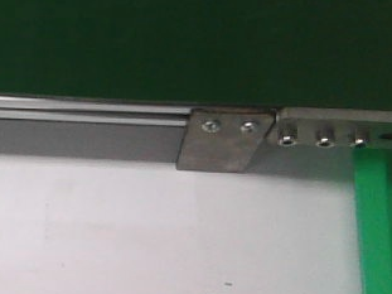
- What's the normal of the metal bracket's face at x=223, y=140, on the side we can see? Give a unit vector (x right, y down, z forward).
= x=0.00, y=0.92, z=-0.39
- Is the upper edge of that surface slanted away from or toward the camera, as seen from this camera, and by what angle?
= 66° toward
